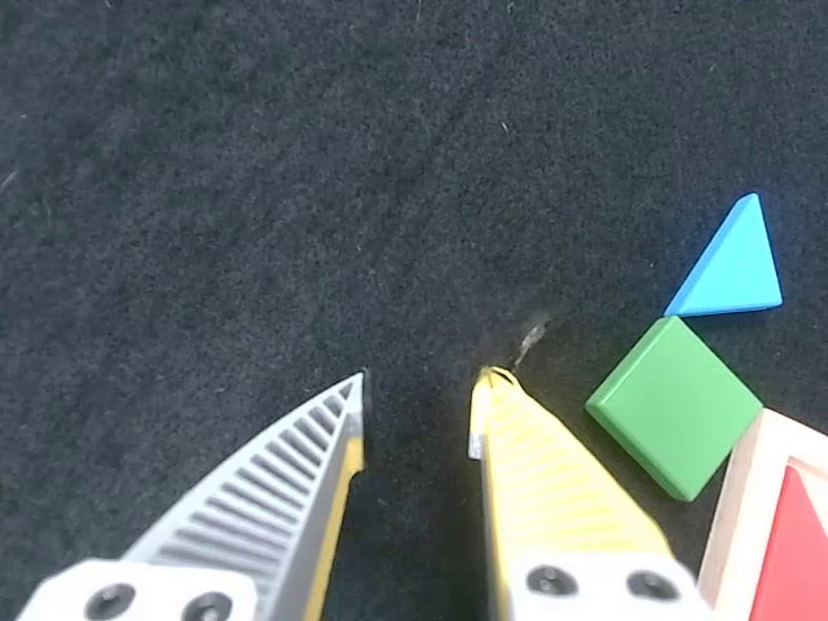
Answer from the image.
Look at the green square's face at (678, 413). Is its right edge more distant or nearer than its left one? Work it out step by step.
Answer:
Normal (right, down, forward): (0.17, -0.16, -0.97)
Result: more distant
